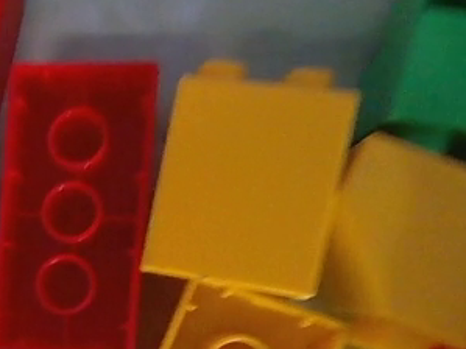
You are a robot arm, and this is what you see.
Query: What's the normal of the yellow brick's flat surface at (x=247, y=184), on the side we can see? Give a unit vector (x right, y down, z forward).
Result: [0.14, -0.19, -0.97]
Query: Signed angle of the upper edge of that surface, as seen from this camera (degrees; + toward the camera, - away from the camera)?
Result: -10
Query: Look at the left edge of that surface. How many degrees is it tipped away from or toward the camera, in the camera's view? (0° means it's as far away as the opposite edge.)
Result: toward the camera by 9 deg
